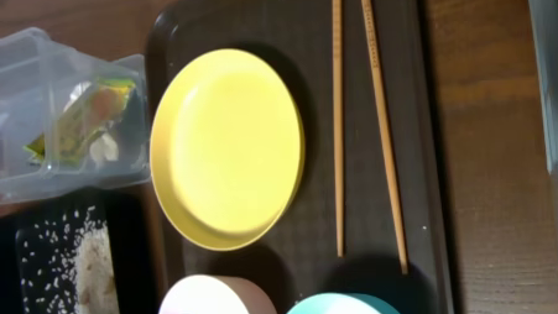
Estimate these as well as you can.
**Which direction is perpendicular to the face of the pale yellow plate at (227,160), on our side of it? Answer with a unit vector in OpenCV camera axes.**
[-0.61, -0.06, -0.79]

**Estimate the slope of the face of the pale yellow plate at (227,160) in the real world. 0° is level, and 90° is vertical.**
1 degree

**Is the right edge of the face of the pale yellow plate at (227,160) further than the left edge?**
No

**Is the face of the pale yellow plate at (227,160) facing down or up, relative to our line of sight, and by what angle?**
4 degrees up

